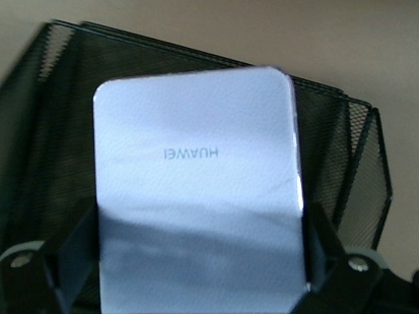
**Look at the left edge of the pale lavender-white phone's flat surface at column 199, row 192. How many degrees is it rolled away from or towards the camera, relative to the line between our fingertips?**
6° away from the camera

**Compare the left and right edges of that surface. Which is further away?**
the left edge

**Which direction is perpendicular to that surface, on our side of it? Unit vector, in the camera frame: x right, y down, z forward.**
[-0.15, 0.01, -0.99]

